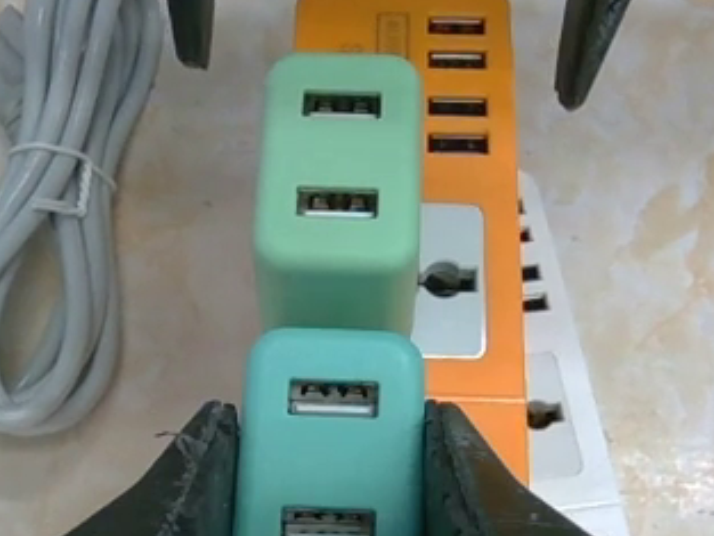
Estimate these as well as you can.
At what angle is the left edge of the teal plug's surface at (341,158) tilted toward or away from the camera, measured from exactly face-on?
toward the camera by 1°

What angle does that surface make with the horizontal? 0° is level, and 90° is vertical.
6°

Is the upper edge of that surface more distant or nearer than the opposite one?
more distant

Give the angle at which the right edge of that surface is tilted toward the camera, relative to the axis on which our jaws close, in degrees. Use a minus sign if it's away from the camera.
0

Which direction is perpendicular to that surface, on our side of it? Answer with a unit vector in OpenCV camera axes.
x=0.03, y=-0.43, z=-0.90

